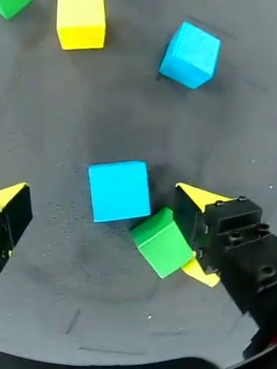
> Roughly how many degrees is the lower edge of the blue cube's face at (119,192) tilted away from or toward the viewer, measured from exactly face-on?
11 degrees away
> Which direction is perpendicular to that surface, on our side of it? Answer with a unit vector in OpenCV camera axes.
[0.17, 0.15, -0.97]
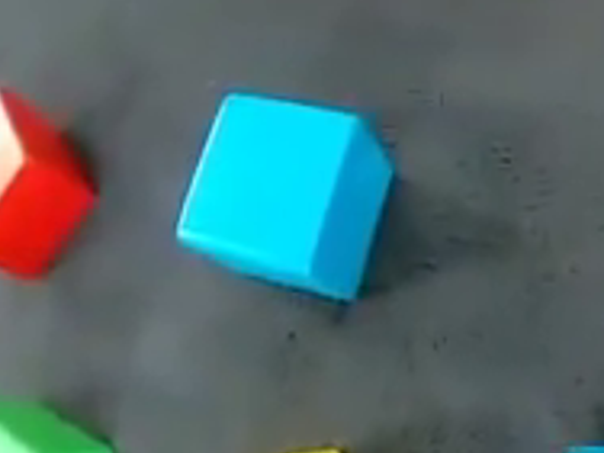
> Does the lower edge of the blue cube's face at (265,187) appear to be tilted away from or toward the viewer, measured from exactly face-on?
Toward
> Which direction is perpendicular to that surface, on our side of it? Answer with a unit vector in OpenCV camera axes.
[-0.36, -0.24, -0.90]
